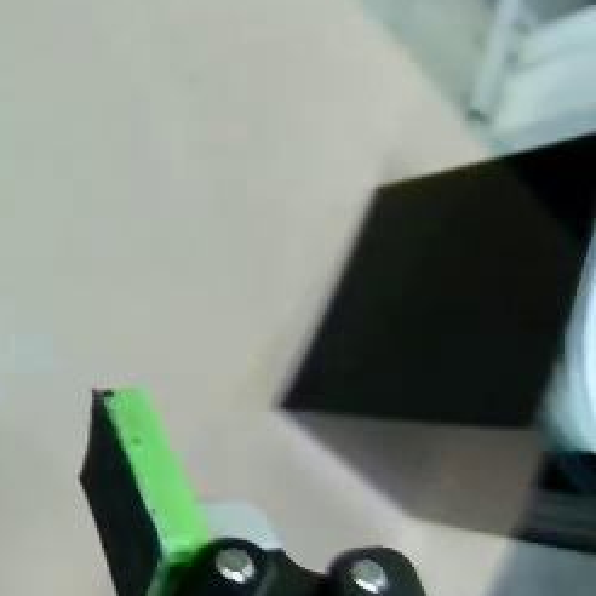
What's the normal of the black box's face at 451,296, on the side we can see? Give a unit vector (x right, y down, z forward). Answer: (-0.66, -0.55, -0.51)
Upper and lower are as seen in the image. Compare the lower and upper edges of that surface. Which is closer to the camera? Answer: The lower edge
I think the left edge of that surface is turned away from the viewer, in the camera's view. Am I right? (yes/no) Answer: Yes
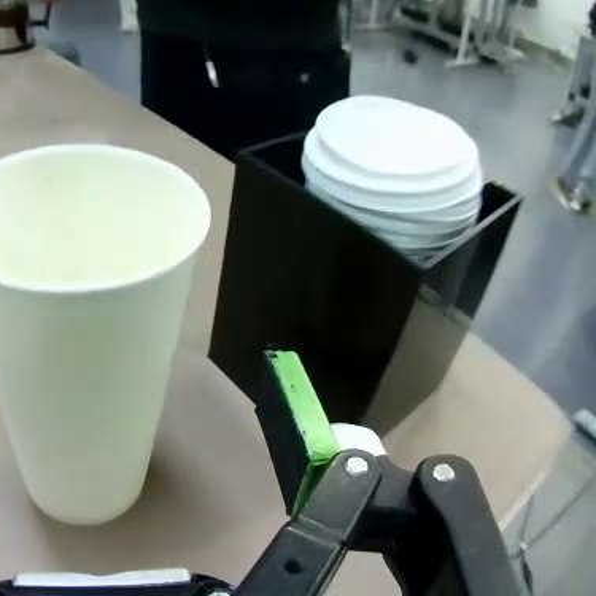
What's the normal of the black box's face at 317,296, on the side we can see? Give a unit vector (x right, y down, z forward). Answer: (-0.68, 0.36, -0.64)
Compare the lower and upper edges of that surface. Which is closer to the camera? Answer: The upper edge
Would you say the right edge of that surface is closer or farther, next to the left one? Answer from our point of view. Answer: Closer
